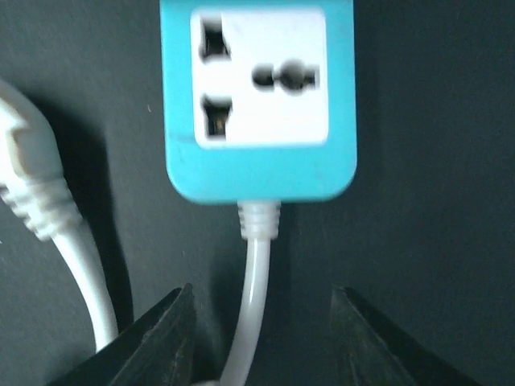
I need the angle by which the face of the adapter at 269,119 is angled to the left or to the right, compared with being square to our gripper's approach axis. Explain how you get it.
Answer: Normal (right, down, forward): x=0.04, y=0.04, z=-1.00
Fingers: x=0.01, y=-0.43, z=0.90
Result: To the right by 4 degrees
